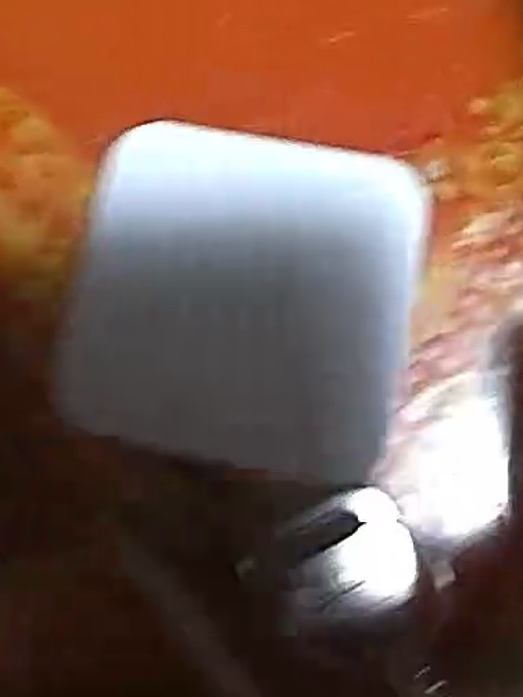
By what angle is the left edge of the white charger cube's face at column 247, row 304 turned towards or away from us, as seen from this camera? 5° away
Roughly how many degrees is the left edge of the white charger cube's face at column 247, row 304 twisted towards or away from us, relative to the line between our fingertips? 7° away
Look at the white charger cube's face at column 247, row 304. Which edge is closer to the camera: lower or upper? lower
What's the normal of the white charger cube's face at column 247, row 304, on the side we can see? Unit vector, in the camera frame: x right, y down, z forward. [-0.07, -0.09, -0.99]
